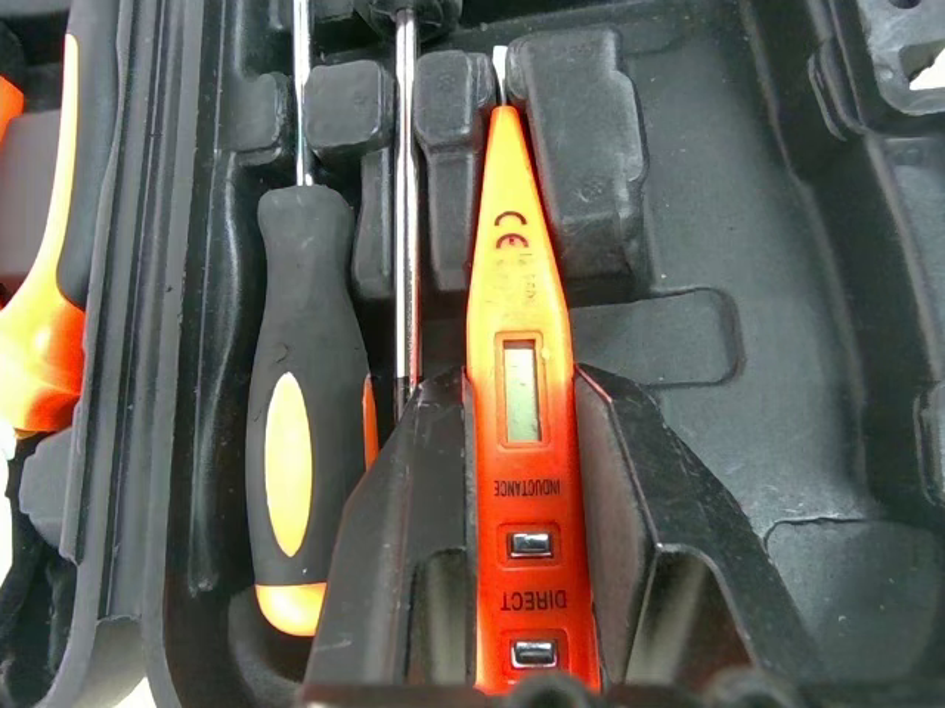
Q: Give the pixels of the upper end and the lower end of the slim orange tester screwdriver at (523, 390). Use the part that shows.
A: (506, 105) and (539, 692)
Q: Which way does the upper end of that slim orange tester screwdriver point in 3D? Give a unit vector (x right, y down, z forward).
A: x=-0.03, y=-0.94, z=0.33
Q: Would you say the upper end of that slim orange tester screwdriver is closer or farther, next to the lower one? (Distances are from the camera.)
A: Farther.
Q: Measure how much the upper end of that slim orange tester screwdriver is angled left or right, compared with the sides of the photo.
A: Left by 3 degrees.
